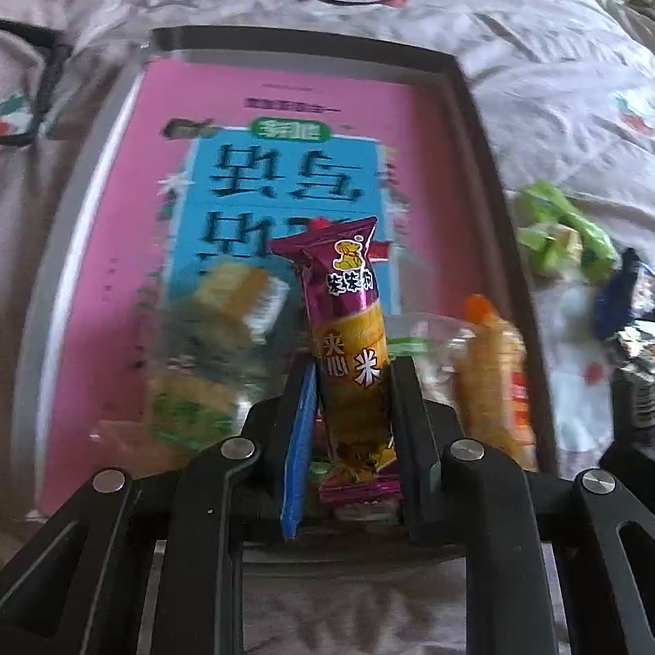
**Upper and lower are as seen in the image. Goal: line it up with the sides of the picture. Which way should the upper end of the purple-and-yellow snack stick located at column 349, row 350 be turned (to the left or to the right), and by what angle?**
Turn it to the right by 9°

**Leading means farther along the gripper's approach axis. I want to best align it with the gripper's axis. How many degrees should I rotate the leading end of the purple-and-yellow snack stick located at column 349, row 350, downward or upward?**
Turn it downward by 67°

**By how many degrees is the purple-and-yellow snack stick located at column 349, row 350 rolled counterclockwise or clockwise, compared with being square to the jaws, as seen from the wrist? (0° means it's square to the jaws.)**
Counterclockwise by 10°

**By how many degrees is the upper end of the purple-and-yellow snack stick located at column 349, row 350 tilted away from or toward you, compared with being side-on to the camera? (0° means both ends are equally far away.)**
Toward me by 6°

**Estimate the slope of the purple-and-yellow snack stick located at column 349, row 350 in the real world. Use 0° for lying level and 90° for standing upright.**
22°

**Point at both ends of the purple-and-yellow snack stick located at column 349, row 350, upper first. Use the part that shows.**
column 329, row 218 and column 370, row 480

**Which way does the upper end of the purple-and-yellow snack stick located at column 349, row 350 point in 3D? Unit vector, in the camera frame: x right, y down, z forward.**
[-0.15, -0.99, -0.03]

